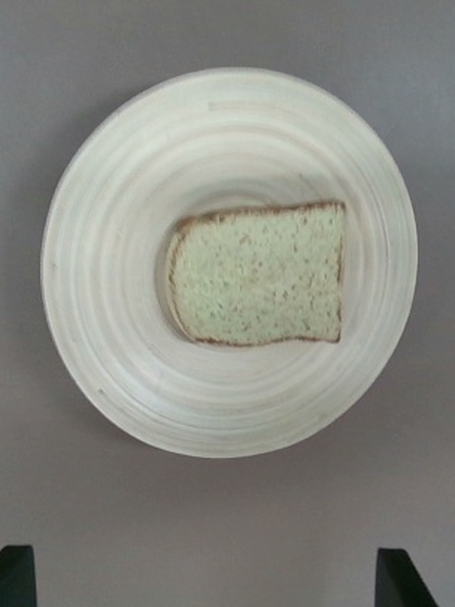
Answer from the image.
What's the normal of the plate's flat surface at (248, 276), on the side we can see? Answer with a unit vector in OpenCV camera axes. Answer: (0.21, 0.23, -0.95)
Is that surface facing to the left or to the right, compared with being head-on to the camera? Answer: right
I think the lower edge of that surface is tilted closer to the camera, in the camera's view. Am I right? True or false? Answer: false
